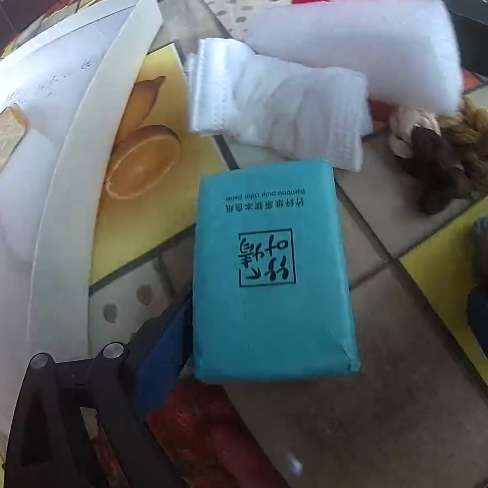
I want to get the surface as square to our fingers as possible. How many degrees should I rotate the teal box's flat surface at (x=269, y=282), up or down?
Turn it down by 40°
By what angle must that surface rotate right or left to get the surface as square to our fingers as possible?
Turn it right by 2°
